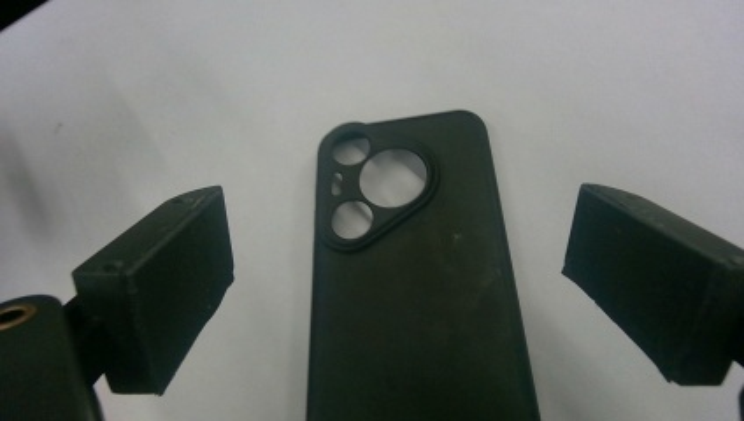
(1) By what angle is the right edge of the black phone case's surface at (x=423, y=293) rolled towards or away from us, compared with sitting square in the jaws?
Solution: 12 deg towards.
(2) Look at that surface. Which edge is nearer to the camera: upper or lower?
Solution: Lower.
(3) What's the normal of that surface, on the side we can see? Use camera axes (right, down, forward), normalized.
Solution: (-0.20, -0.42, -0.88)
